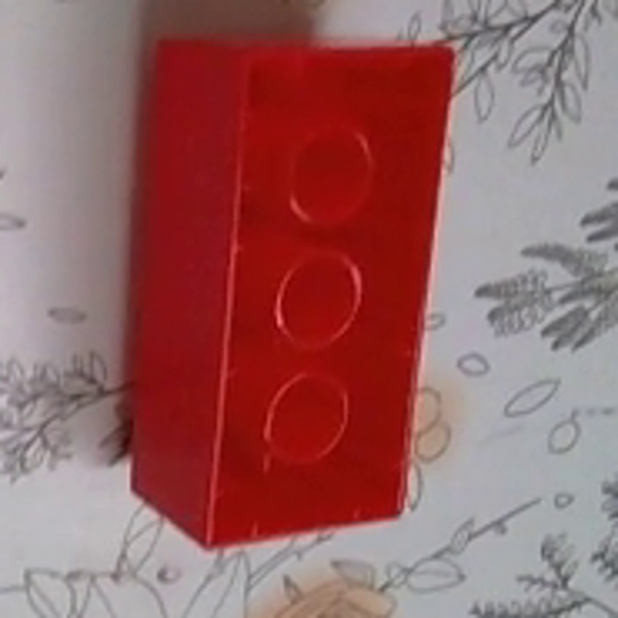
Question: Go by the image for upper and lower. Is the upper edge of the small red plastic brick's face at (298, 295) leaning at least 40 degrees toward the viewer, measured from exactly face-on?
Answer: no

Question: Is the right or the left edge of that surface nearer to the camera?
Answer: the left edge

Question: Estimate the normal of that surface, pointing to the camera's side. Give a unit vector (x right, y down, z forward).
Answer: (0.57, 0.27, -0.78)

